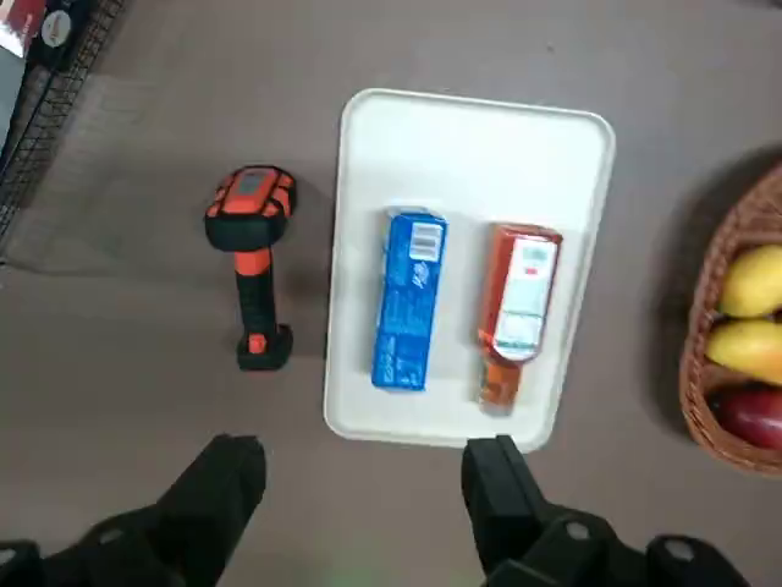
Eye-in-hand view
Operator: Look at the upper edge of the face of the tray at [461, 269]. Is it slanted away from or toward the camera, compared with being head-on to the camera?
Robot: toward
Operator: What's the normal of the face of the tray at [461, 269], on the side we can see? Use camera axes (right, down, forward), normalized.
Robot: [-0.02, 0.28, -0.96]
